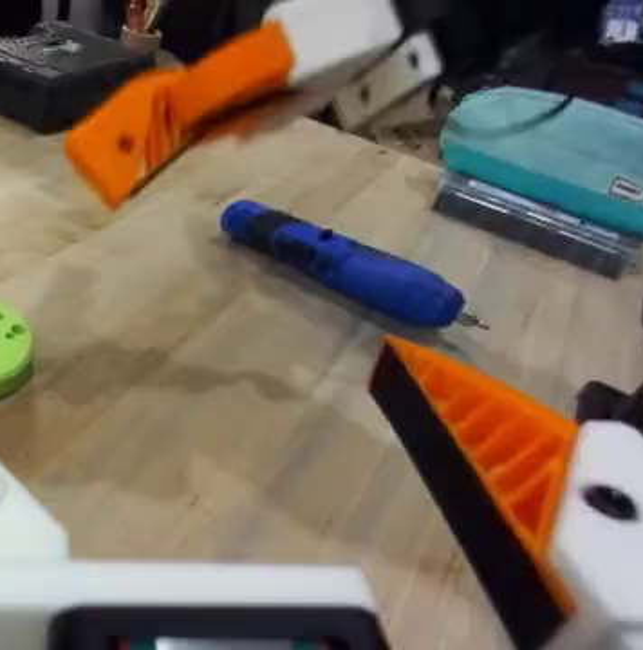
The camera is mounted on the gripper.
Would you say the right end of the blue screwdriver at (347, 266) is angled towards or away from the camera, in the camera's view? Towards
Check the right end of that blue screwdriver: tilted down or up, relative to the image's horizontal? Down
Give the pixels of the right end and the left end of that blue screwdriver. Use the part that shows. (486, 328) and (225, 211)
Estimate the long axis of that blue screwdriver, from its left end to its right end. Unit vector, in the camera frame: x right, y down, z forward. (0.87, 0.47, -0.18)
